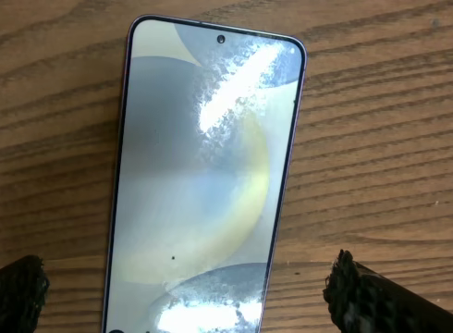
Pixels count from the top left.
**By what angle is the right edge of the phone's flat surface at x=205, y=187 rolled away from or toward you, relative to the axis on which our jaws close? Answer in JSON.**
{"direction": "away", "degrees": 3}

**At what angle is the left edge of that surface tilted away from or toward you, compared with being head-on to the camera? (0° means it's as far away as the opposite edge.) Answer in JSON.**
{"direction": "toward", "degrees": 6}

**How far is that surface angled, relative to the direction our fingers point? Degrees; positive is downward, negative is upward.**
-17

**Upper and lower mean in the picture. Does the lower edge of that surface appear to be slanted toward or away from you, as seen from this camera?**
Away

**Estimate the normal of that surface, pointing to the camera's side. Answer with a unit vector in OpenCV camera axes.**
(0.16, 0.15, -0.97)

